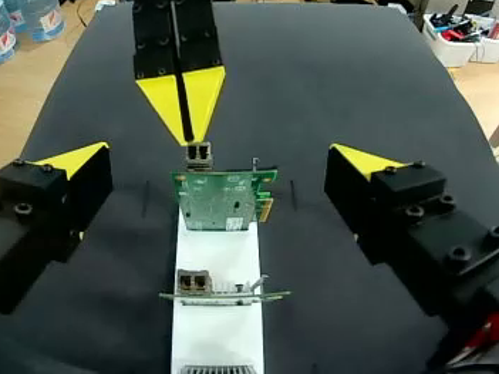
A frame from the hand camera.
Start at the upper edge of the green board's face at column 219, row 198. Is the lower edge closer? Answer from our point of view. nope
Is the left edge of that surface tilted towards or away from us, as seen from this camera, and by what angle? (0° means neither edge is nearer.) 1° towards us
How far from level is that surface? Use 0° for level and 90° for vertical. 90°
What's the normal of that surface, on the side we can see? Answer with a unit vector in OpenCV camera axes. x=0.07, y=0.91, z=-0.41
